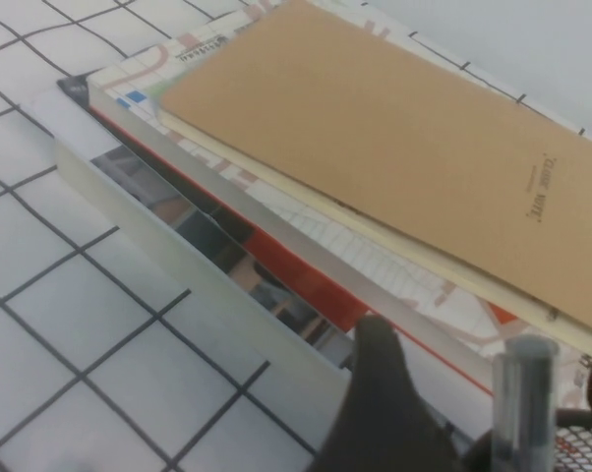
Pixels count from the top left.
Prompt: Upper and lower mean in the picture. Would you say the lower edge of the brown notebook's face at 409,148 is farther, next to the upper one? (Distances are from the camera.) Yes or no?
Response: No.

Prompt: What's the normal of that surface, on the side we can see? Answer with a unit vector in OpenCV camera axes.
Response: x=0.24, y=-0.67, z=-0.70

